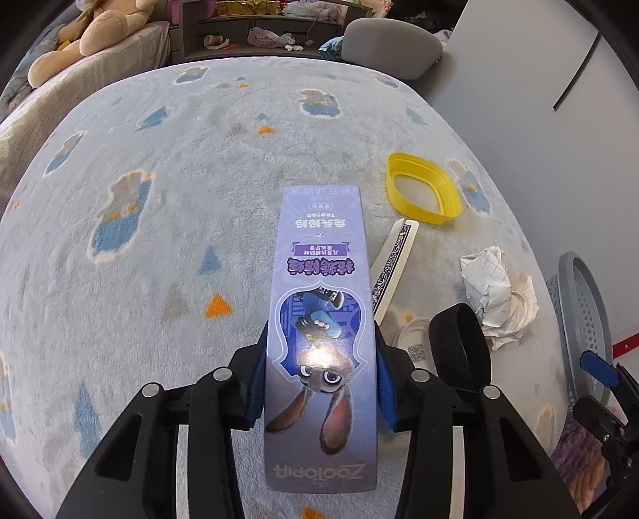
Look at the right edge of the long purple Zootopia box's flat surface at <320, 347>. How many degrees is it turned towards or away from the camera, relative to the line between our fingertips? 2° towards the camera
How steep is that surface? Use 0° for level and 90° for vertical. 12°
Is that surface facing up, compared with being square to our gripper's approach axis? yes
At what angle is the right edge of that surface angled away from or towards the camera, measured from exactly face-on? 1° towards the camera
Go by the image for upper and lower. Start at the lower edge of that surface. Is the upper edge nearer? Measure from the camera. no
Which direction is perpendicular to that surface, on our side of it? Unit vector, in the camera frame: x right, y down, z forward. (-0.02, -0.52, -0.85)
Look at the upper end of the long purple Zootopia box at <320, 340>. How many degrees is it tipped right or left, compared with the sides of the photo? 2° right
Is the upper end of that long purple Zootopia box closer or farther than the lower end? farther
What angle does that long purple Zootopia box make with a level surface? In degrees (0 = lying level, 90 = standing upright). 2°
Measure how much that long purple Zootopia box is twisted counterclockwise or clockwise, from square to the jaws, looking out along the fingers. 2° clockwise
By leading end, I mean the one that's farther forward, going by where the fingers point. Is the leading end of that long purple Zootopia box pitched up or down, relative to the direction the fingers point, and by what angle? 47° up
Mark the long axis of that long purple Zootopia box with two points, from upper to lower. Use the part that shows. <325, 185> and <315, 493>
